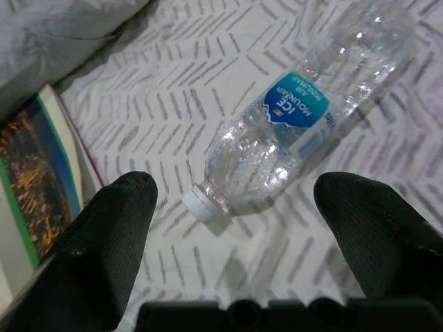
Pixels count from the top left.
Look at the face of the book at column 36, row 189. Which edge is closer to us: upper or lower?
lower
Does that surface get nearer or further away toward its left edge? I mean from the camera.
further away
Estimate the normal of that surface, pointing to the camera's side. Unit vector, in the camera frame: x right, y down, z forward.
(-0.33, -0.22, -0.92)
